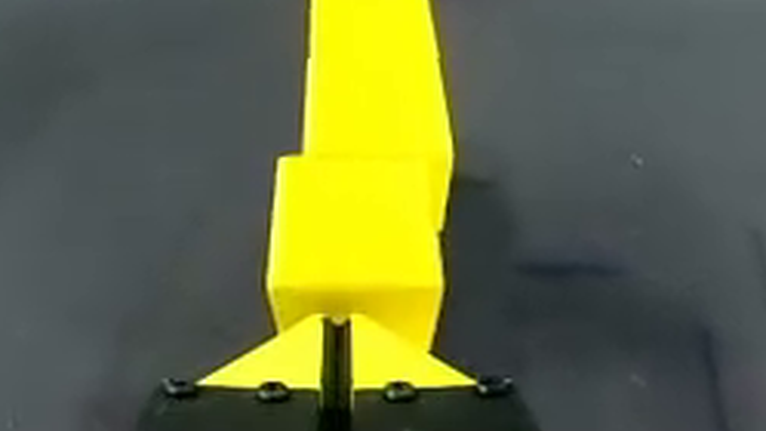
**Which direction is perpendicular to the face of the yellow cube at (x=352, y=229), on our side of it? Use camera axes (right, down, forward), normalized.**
x=-0.02, y=-0.62, z=-0.78

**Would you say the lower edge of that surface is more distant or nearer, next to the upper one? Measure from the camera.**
nearer

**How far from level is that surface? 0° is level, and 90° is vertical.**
4°

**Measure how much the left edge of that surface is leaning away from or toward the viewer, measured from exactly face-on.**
4° away from the viewer

